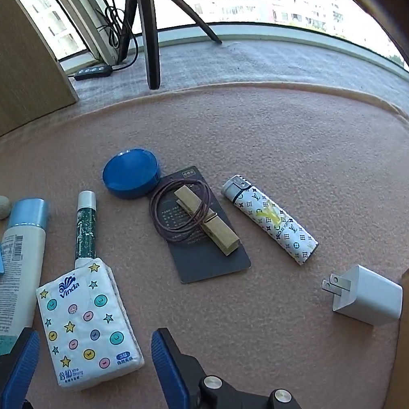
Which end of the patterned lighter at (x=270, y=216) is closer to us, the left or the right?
Right

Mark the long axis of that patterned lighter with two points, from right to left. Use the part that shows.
(x=309, y=257) and (x=227, y=179)

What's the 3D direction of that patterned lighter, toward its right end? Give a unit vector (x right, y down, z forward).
[0.69, 0.59, -0.42]

